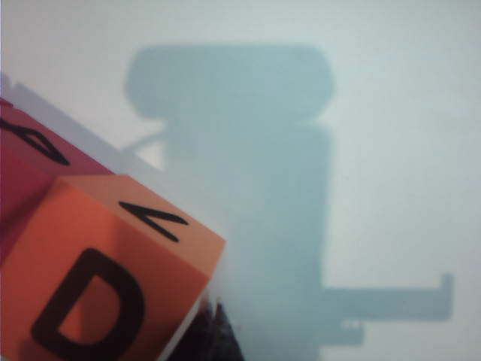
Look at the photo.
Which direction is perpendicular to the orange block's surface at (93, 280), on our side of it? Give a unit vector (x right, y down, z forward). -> (0.01, 0.01, -1.00)
